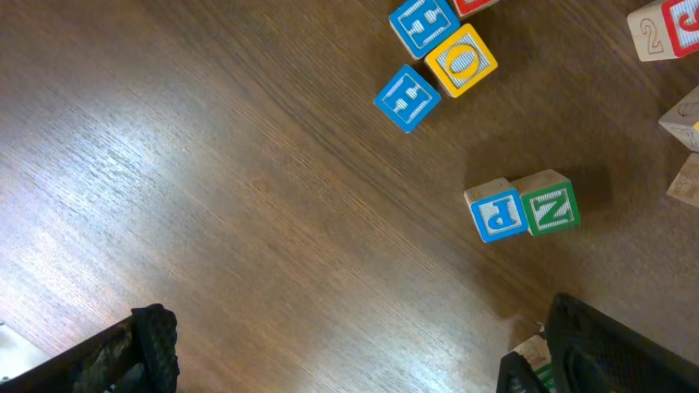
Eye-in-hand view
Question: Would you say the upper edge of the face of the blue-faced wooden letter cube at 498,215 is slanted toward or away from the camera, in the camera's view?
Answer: Toward the camera

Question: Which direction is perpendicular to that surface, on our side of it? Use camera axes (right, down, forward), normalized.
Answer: (-0.18, 0.29, -0.94)

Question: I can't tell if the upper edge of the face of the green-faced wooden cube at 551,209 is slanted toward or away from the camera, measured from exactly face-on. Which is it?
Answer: Toward the camera

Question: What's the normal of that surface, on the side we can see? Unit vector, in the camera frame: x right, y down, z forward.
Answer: (-0.20, 0.29, -0.94)

